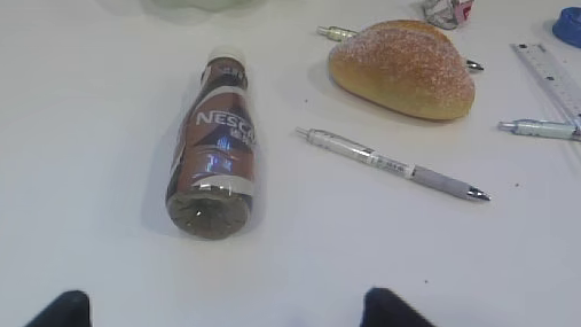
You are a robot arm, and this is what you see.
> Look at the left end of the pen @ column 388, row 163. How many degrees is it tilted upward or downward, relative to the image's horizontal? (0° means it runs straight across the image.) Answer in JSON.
{"direction": "up", "degrees": 21}
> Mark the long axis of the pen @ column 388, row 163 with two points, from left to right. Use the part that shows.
column 296, row 129 and column 489, row 201
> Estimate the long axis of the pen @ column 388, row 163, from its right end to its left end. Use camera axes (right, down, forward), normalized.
x=-0.91, y=-0.37, z=0.18
